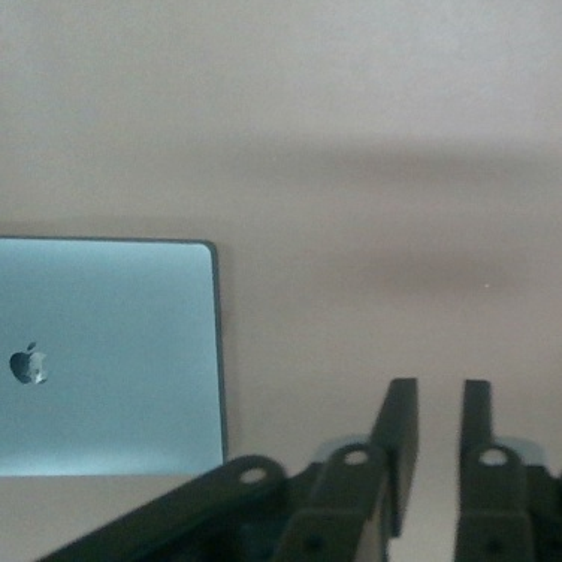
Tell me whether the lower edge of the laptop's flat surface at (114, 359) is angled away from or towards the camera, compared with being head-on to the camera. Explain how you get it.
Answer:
Normal (right, down, forward): [-0.26, 0.32, -0.91]
Result: Away.
